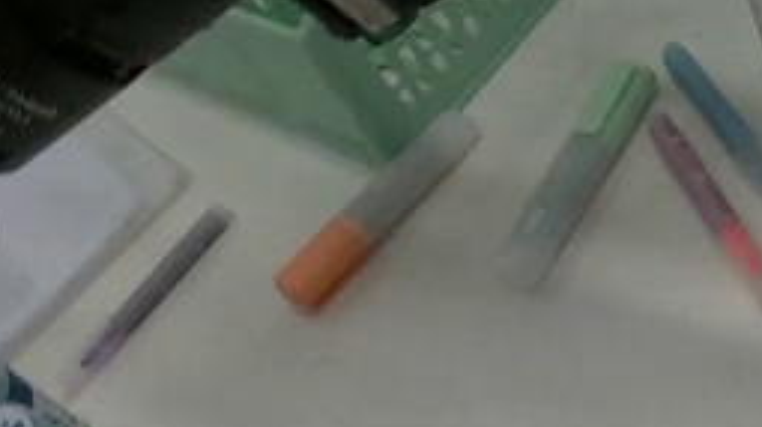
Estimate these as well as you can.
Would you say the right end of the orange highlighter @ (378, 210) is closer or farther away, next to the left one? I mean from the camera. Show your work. Ends: right (470, 119); left (288, 300)
Axis, left to right (right, down, forward): [0.68, -0.67, 0.30]
Result: farther away
